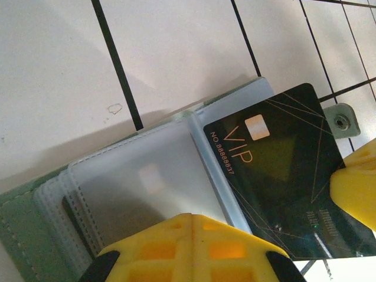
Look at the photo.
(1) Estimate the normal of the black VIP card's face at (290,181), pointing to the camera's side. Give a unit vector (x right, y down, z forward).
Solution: [-0.36, 0.22, -0.91]
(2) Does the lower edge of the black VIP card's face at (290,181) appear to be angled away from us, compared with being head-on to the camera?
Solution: Yes.
